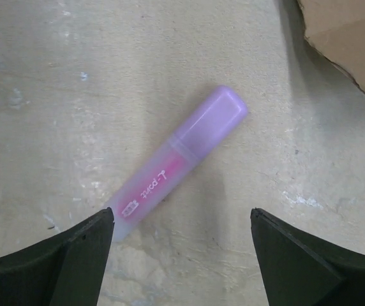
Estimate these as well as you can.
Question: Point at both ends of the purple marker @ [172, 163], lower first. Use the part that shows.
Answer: [105, 233] and [237, 95]

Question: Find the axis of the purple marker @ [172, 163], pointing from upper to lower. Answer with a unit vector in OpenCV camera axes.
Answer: (-0.68, 0.71, 0.19)

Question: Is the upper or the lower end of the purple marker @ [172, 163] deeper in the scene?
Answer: Lower.

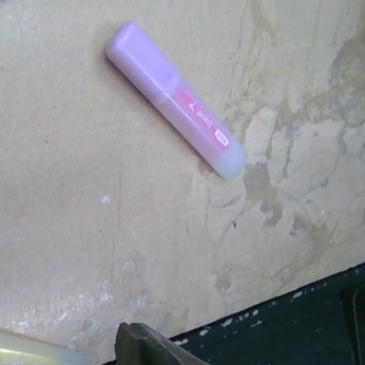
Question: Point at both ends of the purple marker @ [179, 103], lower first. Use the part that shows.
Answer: [241, 172] and [116, 33]

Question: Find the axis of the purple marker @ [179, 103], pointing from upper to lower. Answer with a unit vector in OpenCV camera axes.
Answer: (0.60, 0.62, 0.51)

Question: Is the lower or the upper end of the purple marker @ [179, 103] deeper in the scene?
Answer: Lower.

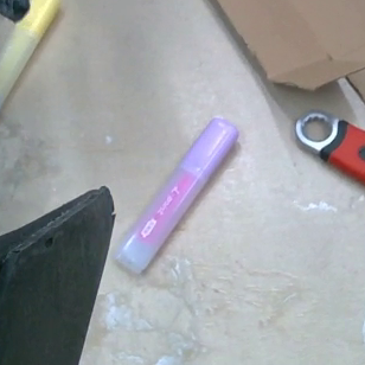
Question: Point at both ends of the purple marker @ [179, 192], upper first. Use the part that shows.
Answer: [228, 122] and [125, 268]

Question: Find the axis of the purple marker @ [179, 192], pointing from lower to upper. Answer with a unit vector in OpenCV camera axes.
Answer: (0.56, -0.81, 0.17)

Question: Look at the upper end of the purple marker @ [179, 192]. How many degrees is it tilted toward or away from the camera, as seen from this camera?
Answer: Away by 9 degrees.

